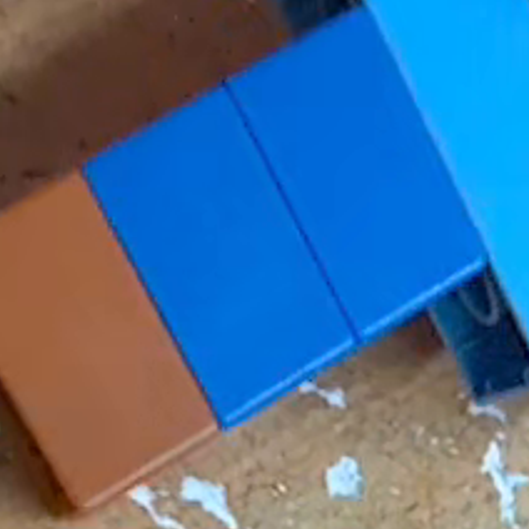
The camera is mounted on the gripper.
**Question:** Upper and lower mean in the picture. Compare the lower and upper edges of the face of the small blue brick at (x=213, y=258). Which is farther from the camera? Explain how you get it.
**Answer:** Normal (right, down, forward): [0.07, -0.21, -0.98]
Result: Upper.

